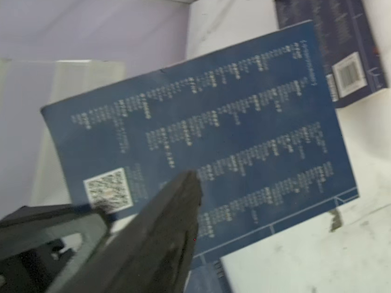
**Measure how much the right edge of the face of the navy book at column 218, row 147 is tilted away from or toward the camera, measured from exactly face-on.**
Toward the camera by 6 degrees.

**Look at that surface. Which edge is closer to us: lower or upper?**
The upper edge.

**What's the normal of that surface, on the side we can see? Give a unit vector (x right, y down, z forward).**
x=-0.16, y=0.27, z=-0.95

